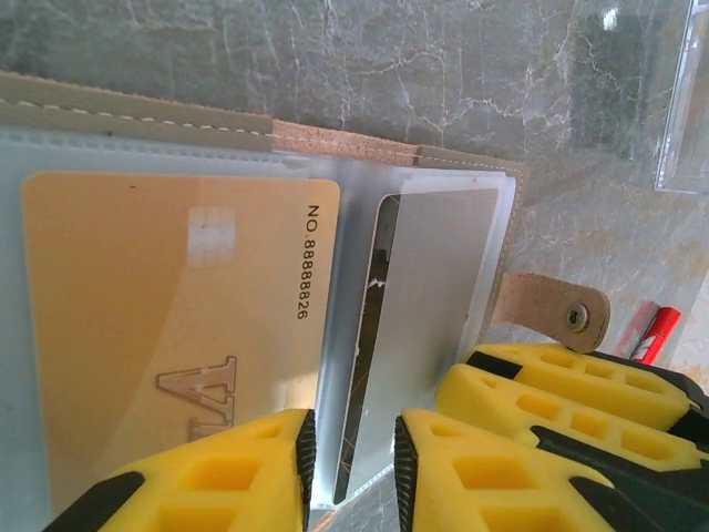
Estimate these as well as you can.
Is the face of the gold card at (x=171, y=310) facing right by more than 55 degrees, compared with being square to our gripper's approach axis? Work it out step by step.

Normal (right, down, forward): (0.64, 0.29, -0.71)
Fingers: (0.00, -0.43, 0.90)
Result: No.

